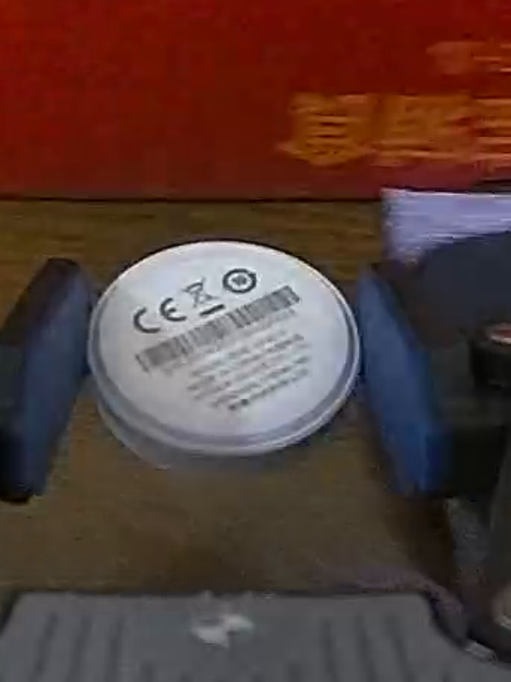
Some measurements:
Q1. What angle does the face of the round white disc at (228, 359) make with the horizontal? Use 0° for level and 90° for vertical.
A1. 10 degrees

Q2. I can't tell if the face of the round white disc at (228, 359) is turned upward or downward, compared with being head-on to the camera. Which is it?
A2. up

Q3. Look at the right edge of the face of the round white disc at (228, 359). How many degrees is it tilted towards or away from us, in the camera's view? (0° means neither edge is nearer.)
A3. 2 degrees away

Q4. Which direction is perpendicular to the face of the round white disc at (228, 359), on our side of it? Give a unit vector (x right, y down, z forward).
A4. x=0.05, y=-0.55, z=-0.83

